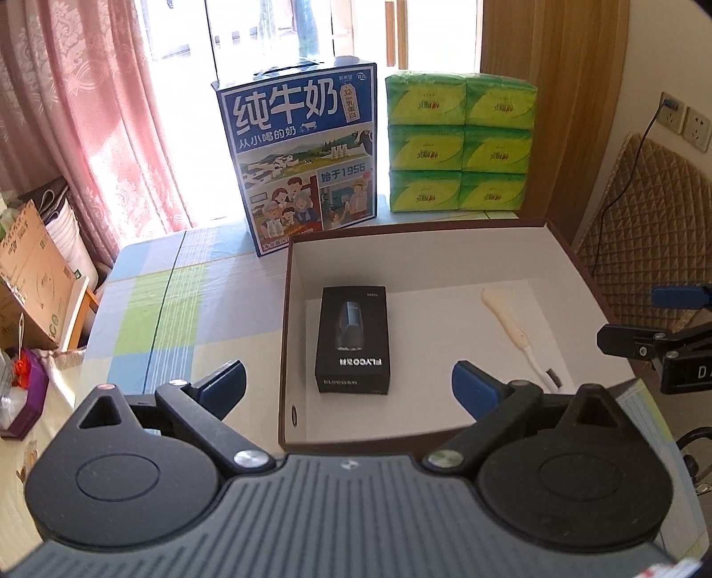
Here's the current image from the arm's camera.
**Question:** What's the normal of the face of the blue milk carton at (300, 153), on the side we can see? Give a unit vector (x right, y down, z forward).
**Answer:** (0.45, 0.65, -0.61)

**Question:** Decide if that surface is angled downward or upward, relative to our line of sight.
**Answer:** down

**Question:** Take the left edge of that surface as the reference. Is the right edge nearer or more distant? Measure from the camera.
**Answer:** more distant

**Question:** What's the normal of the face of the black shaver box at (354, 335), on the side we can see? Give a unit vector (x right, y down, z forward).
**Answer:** (-0.02, -0.67, -0.75)

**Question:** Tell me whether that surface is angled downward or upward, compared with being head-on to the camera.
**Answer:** up

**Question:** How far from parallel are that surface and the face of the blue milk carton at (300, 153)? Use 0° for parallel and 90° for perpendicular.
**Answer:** 89°

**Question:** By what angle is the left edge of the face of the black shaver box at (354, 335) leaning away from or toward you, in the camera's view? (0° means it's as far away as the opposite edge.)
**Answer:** away by 1°

